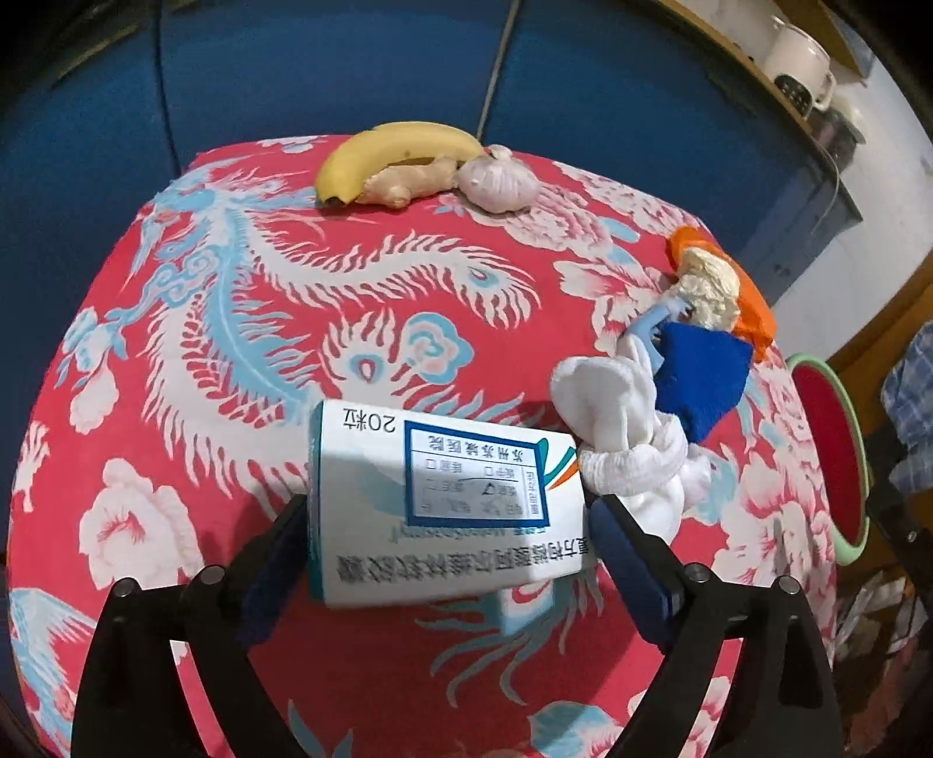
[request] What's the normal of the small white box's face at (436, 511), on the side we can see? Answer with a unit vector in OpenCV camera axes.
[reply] [0.43, -0.49, -0.76]
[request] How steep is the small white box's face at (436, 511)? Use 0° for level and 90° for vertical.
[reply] 14°.
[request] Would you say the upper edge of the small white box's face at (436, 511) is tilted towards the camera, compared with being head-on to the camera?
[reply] No.
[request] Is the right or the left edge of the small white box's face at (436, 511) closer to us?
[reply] The left edge.
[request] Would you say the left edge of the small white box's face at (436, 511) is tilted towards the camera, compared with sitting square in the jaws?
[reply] Yes.
